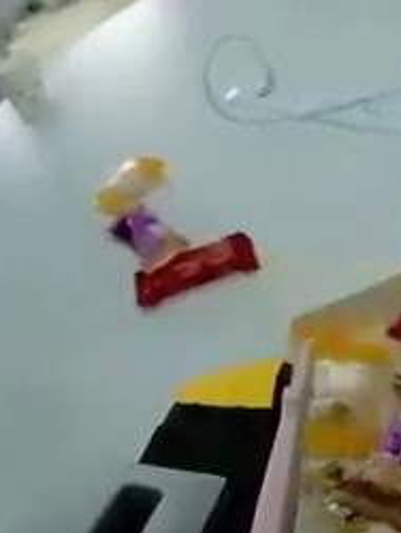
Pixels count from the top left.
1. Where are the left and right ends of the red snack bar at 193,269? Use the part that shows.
133,293 and 253,245
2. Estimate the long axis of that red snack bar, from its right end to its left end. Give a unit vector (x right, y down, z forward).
(-0.90, 0.37, 0.23)
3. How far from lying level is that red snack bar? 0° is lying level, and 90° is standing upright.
5°
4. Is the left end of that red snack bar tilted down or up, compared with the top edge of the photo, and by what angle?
22° down
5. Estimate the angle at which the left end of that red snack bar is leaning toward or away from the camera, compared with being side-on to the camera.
15° away from the camera
